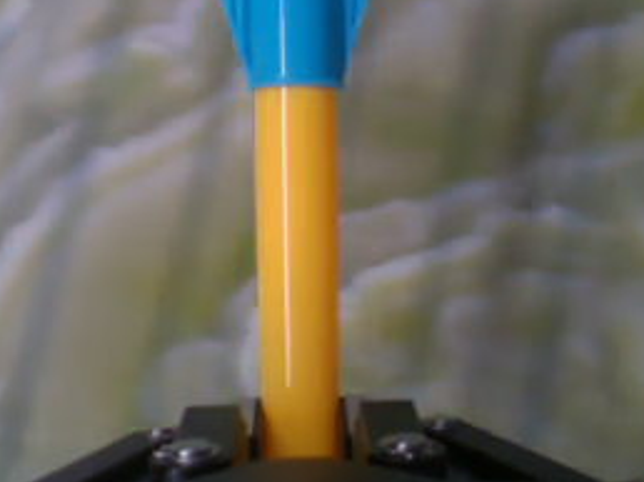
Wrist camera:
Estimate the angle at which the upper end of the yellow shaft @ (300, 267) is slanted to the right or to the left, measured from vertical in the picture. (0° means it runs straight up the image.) Left by 1 deg.
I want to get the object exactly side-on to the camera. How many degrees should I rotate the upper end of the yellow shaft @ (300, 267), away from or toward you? Turn it away from me by 2 deg.
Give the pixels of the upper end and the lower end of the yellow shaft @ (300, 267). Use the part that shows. (297, 87) and (303, 457)
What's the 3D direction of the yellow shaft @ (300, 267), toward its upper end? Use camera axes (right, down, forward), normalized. (-0.02, -1.00, -0.02)
